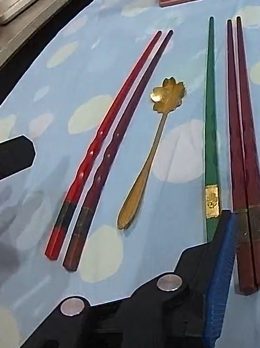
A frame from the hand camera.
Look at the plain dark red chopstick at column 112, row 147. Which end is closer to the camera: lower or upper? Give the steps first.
Ends: upper column 172, row 30; lower column 68, row 270
Axis, lower to upper (right, down, forward): [0.31, -0.80, 0.51]
Result: Lower.

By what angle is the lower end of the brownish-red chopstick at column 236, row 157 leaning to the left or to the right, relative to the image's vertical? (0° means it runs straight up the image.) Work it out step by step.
Ends: lower column 249, row 294; upper column 229, row 19
Result: 4 degrees right.

